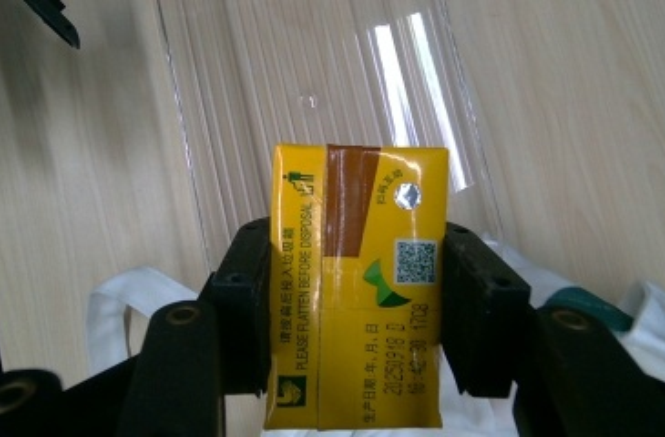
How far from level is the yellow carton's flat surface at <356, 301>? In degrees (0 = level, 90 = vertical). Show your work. Normal (right, down, forward): (0.08, 0.00, -1.00)
Up: (0.09, -0.07, -0.99)
Result: 4°.
